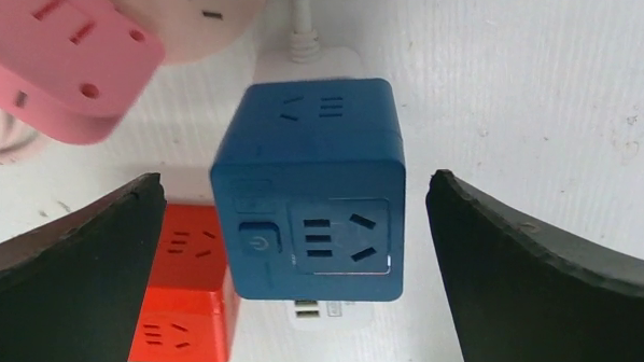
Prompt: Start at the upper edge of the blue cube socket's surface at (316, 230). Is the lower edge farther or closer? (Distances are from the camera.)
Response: farther

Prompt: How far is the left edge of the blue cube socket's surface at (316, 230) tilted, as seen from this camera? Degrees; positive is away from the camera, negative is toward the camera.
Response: 3

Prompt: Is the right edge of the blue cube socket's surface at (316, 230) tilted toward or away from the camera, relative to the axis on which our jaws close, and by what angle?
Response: toward by 4 degrees

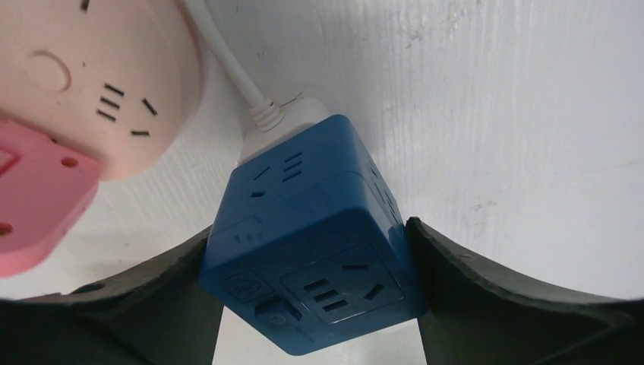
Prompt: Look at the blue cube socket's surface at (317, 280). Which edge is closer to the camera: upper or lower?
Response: upper

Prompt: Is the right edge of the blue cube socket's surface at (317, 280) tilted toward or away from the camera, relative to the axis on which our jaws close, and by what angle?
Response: away by 4 degrees

